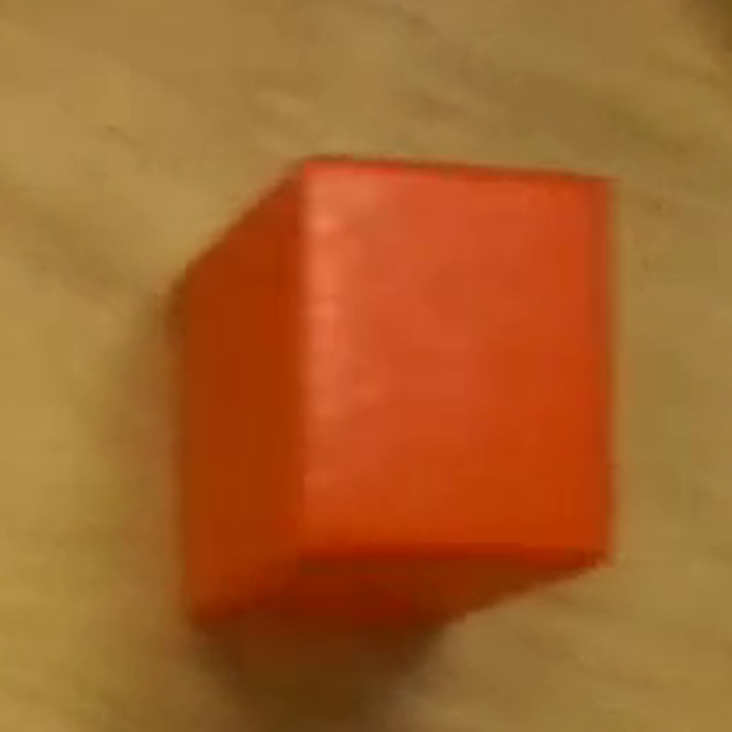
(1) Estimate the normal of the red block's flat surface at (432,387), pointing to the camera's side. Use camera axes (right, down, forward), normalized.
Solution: (0.35, -0.23, -0.91)
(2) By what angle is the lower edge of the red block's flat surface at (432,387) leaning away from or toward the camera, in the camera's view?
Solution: 14 degrees toward the camera
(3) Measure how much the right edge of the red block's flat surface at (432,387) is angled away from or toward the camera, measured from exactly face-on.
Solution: 22 degrees away from the camera
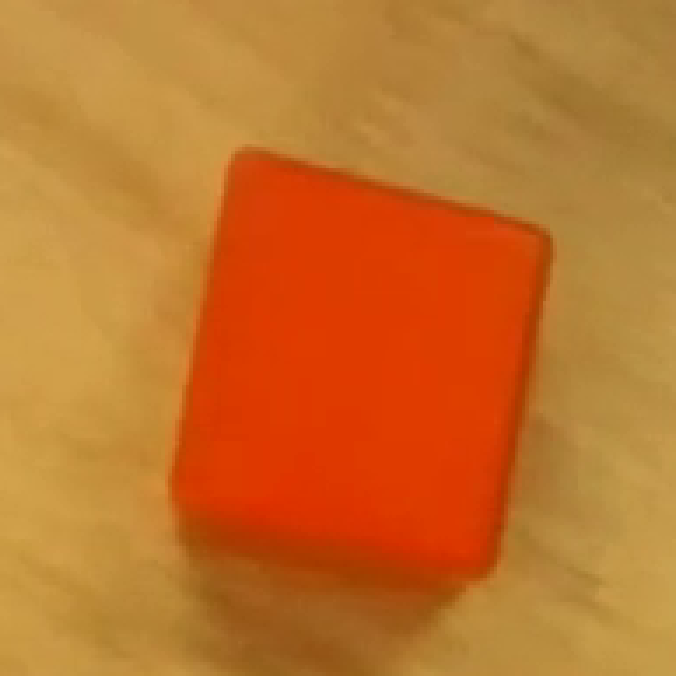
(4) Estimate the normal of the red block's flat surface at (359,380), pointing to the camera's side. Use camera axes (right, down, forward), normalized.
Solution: (0.02, -0.16, -0.99)
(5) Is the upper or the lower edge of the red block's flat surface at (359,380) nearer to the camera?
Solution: the lower edge
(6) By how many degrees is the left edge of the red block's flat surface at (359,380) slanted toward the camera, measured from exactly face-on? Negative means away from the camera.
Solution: 1
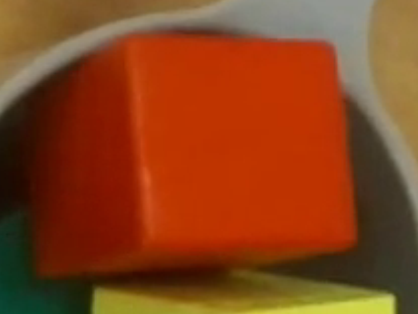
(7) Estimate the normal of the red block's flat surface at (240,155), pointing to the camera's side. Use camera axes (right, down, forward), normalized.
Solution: (0.50, -0.14, -0.85)
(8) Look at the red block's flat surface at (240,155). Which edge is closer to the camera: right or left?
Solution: the left edge
